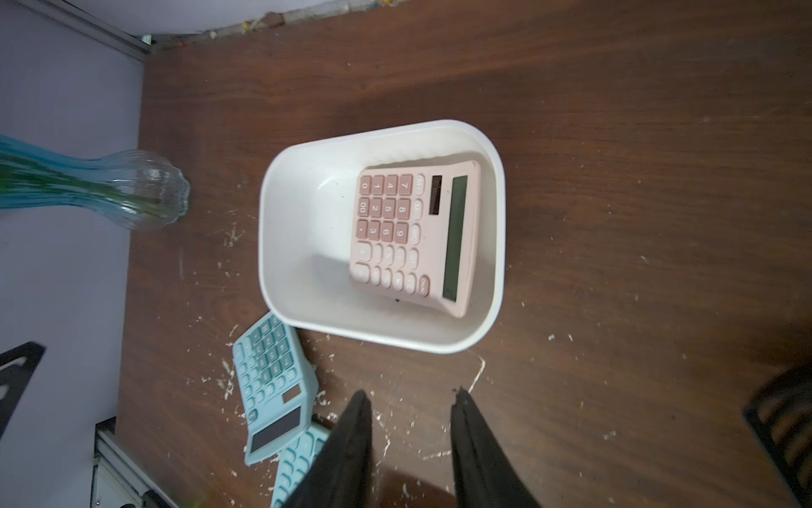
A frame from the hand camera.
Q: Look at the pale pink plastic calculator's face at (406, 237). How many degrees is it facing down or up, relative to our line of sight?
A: 3° up
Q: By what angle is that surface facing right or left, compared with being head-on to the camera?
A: 33° left
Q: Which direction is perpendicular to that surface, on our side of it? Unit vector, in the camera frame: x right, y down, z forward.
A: x=-0.54, y=0.01, z=-0.84
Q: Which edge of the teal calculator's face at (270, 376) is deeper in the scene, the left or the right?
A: The left edge
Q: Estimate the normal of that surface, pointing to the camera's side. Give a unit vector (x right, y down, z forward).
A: x=-0.48, y=-0.09, z=-0.87
